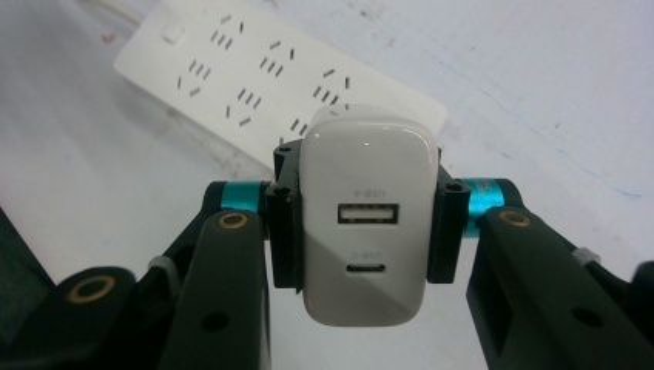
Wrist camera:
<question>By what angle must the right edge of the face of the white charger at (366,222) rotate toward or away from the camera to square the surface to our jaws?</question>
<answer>turn it 2 degrees away from the camera</answer>
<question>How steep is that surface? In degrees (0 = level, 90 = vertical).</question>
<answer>28 degrees</answer>
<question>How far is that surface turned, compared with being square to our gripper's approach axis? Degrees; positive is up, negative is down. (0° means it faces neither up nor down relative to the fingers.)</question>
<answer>2</answer>
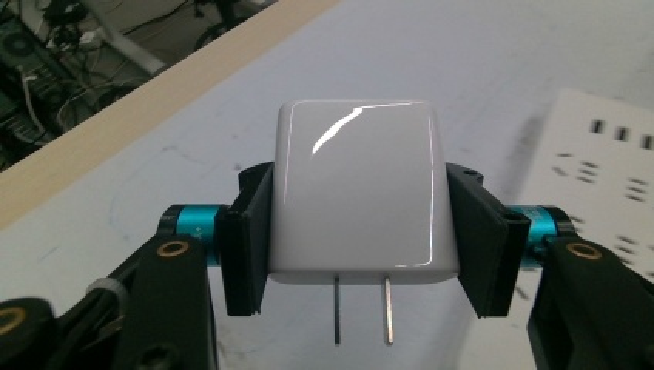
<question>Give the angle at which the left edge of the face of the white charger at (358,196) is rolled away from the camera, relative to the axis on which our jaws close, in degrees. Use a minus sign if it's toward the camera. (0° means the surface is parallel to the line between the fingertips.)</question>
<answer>2</answer>
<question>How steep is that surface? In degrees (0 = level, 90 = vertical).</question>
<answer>12 degrees</answer>
